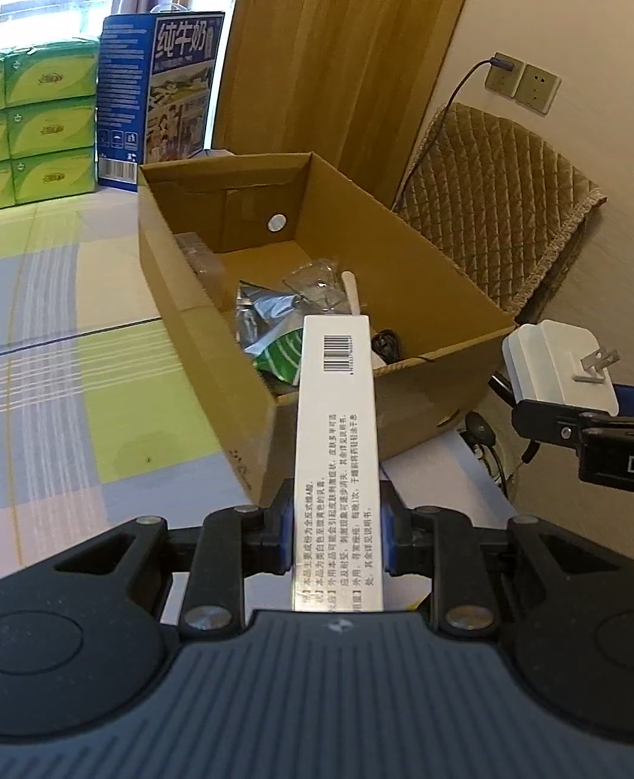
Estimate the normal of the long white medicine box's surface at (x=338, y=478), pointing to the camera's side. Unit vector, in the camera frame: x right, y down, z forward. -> [-0.04, -0.58, -0.81]
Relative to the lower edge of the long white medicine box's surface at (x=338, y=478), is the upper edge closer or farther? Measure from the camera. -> farther
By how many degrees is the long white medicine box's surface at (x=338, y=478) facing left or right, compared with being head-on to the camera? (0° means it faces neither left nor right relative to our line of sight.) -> 0 deg
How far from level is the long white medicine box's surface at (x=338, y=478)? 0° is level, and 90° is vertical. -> 15 deg
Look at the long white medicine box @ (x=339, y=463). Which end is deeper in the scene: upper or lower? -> upper
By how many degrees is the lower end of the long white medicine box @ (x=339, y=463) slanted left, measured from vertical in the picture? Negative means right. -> -1
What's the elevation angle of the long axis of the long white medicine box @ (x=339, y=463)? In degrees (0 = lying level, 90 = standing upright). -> 5 deg
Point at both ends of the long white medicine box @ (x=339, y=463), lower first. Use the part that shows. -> (x=342, y=612) and (x=335, y=314)
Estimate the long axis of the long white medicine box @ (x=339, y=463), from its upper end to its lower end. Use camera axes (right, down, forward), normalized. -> [-0.01, 0.81, -0.58]
